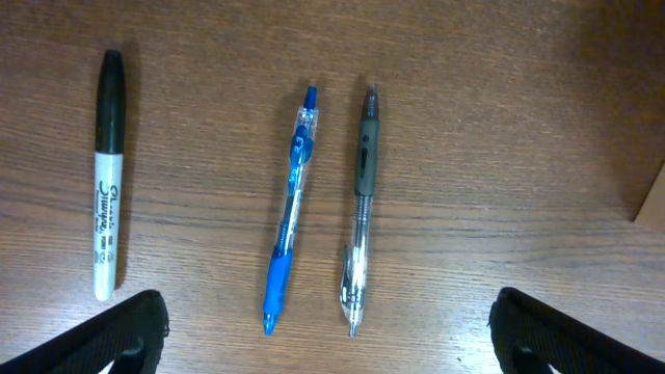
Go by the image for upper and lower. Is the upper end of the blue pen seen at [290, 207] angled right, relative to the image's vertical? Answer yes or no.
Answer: Yes
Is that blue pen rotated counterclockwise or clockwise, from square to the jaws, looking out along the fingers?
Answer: Clockwise
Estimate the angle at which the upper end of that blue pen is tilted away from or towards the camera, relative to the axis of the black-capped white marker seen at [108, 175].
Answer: Towards the camera by 1°
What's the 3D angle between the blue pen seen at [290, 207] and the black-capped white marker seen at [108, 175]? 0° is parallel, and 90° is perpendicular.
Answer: 1°
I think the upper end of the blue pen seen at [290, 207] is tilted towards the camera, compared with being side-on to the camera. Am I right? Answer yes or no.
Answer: Yes
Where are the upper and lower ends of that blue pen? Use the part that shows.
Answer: [313, 86] and [267, 335]
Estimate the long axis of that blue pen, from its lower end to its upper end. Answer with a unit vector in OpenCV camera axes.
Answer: x=0.20, y=-0.96, z=-0.22
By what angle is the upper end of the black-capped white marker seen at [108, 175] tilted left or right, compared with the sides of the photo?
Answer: Right by 2°
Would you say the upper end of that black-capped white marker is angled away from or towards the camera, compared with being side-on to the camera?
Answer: Towards the camera
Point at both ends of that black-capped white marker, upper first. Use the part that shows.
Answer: [113, 49] and [103, 300]
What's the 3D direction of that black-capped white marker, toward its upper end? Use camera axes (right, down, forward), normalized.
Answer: x=0.18, y=-0.96, z=-0.20
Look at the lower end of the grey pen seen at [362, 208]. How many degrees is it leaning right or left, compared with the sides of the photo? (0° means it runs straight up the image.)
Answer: Left by 6°
